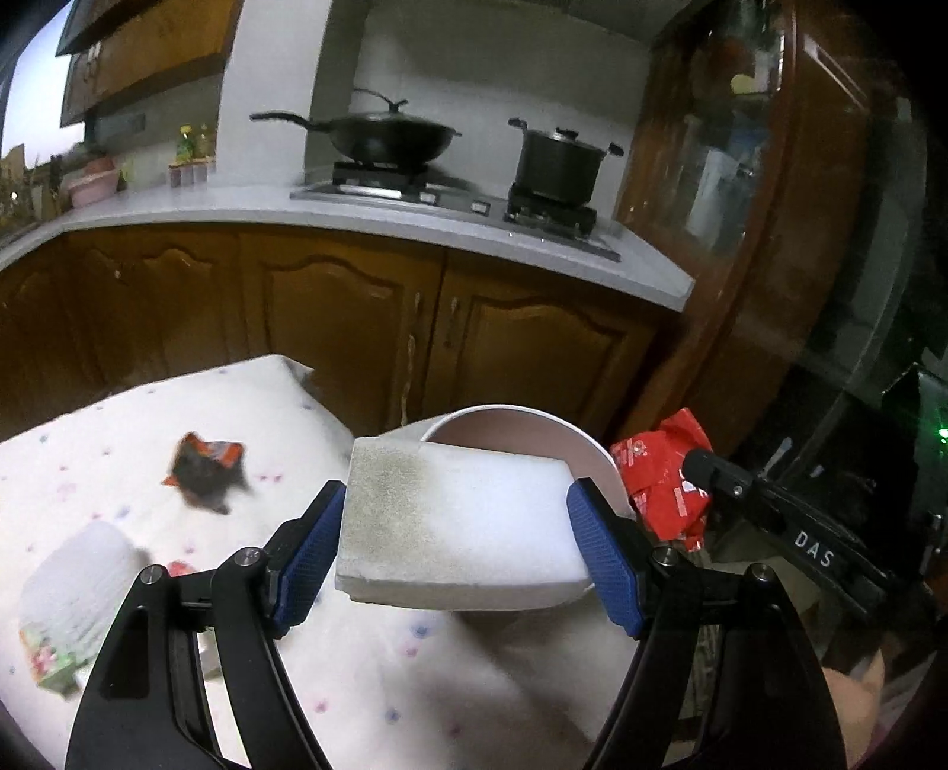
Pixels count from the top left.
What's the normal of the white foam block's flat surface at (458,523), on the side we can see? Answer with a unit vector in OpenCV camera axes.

[0.19, -0.72, -0.66]

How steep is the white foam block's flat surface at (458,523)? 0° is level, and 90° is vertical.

5 degrees

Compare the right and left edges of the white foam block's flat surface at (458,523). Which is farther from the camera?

right

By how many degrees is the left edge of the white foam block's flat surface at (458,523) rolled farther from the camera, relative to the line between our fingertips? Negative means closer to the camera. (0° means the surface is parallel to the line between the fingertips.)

-8

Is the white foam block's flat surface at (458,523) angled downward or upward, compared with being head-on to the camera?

up

